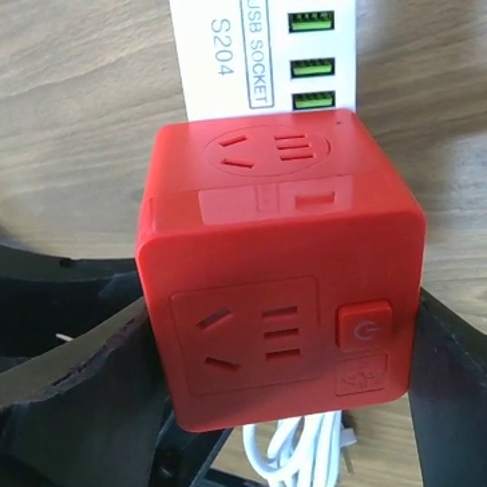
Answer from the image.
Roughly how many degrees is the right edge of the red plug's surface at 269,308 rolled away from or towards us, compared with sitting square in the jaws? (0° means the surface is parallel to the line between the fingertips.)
away by 6 deg
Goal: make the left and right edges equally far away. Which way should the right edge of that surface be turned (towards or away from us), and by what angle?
turn it towards us by 3 deg
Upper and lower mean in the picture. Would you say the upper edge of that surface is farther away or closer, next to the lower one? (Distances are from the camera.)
closer
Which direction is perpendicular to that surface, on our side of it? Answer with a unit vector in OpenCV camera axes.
x=0.00, y=0.52, z=-0.85
